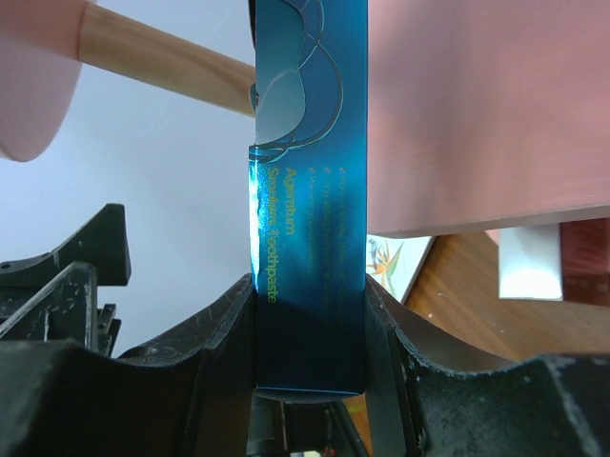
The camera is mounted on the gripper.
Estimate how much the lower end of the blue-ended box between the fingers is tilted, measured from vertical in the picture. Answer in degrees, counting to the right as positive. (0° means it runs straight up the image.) 1
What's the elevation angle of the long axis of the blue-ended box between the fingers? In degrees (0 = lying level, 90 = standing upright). 10°
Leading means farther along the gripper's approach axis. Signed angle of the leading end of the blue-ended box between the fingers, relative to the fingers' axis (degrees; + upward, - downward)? 40
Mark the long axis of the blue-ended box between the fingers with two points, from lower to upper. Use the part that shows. (312, 400) and (308, 0)
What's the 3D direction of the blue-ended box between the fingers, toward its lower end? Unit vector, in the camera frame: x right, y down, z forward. (0.01, 1.00, -0.02)
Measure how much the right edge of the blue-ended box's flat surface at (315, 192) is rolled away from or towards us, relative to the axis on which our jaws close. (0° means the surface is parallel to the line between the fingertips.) 1° towards
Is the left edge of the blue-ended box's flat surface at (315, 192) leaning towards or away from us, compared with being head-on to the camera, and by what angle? 1° away
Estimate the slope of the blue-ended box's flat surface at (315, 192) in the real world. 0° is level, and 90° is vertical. 61°
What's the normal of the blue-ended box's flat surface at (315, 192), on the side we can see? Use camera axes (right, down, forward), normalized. (-0.05, -0.02, -1.00)
